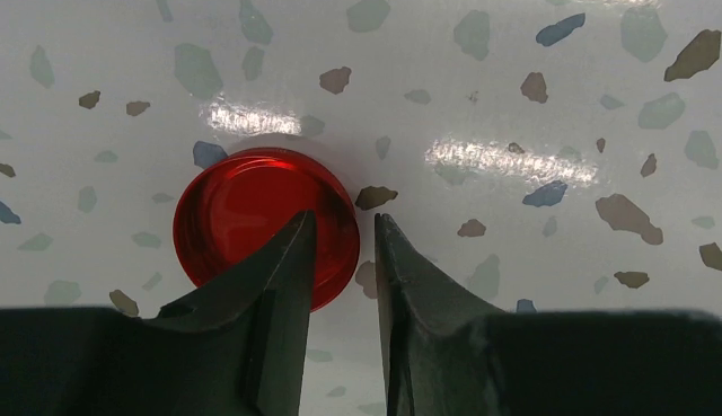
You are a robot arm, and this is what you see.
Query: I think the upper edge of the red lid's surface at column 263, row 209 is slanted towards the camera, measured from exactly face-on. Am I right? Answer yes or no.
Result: Yes.
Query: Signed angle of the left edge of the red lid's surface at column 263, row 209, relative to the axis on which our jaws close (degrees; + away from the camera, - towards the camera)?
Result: 4
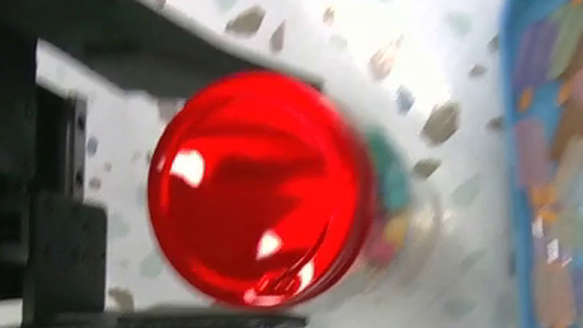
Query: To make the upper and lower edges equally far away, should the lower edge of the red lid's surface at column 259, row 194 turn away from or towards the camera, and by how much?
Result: Turn it away from the camera by 6°.
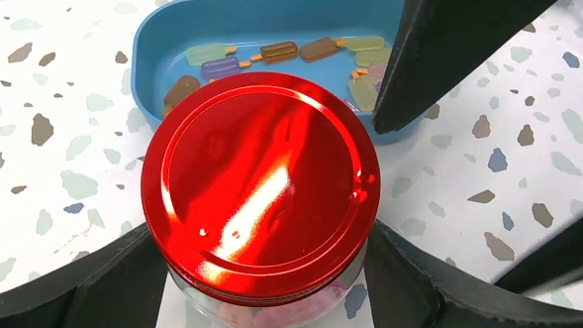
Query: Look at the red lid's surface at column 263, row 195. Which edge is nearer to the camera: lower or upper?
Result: Lower.
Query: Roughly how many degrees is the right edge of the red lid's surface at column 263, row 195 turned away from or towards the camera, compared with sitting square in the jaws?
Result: Away by 1°.
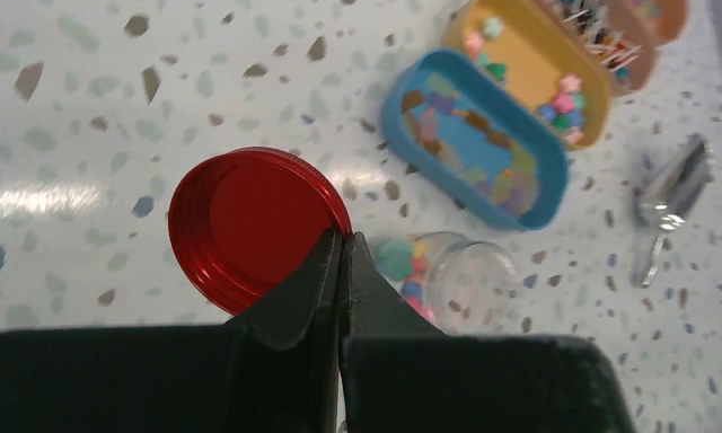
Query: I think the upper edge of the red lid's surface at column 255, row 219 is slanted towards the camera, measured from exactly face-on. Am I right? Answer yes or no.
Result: Yes.
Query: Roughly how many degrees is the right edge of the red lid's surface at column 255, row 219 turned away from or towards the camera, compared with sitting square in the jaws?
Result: Towards by 15°.
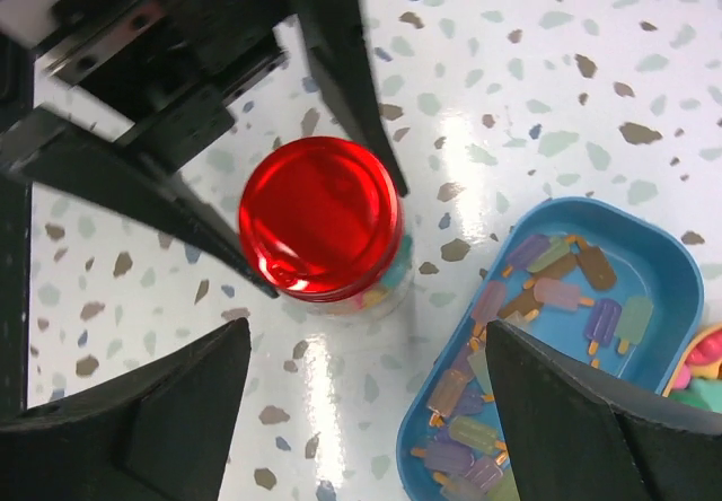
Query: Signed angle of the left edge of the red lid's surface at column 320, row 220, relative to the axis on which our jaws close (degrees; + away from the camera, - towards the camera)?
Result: 7
